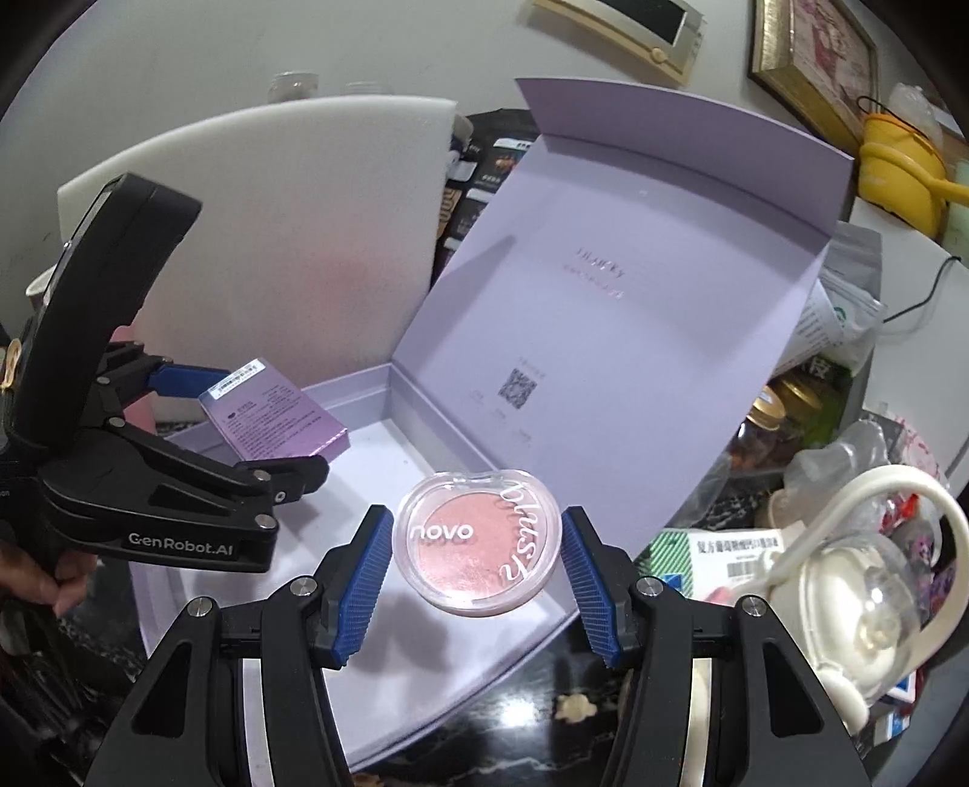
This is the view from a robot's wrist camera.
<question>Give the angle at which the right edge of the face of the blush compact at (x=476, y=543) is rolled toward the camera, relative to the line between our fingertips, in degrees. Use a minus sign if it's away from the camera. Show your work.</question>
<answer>Normal (right, down, forward): (-0.11, -0.71, -0.70)
Line between the fingertips: (1.00, 0.00, 0.02)
Result: 8</answer>
